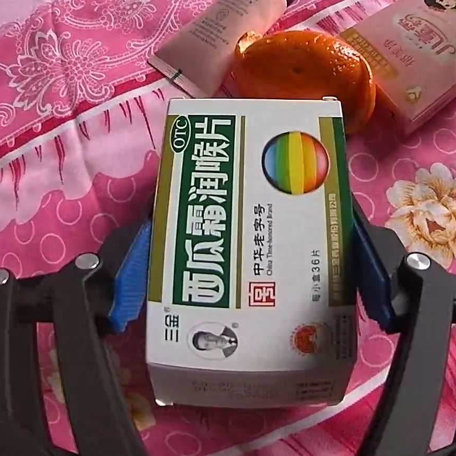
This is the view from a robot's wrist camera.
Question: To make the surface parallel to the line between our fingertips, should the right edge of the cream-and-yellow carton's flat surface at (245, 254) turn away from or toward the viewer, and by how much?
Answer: Turn it away from the viewer by 1 deg.

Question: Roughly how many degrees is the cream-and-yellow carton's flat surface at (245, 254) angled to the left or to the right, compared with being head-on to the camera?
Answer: Left by 1 deg.

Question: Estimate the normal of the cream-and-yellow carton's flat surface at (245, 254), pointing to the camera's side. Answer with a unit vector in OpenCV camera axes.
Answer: x=-0.07, y=-0.20, z=-0.98

